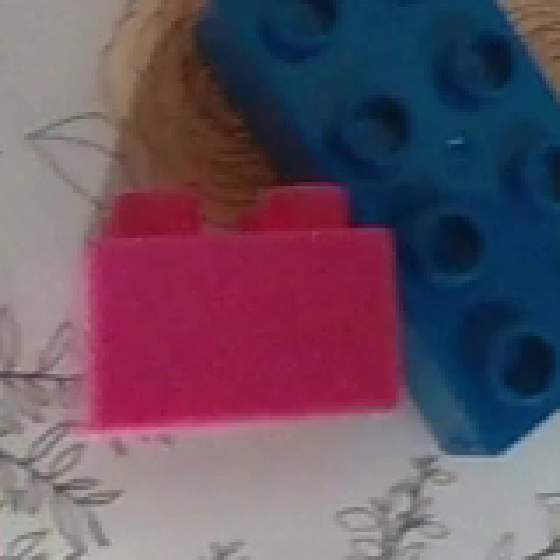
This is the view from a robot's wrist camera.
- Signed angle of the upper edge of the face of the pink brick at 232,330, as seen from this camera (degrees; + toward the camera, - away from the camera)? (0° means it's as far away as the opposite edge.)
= -4
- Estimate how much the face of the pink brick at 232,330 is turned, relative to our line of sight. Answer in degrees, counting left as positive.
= -9
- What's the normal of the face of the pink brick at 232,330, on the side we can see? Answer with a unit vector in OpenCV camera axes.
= [0.18, -0.10, -0.98]
